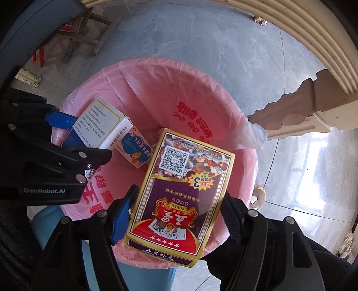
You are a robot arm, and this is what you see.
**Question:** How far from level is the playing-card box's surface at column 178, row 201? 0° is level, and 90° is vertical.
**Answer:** 13°

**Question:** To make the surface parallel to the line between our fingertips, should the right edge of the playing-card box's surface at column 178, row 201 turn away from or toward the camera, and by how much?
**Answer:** turn it 2° toward the camera

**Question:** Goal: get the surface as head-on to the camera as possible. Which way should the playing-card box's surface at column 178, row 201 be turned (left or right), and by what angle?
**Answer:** turn it 3° left

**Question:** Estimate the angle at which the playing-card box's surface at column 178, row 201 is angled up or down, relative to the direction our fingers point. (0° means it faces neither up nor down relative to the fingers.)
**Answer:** 29° up

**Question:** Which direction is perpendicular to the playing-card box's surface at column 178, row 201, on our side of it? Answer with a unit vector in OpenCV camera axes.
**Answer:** x=0.05, y=-0.28, z=-0.96

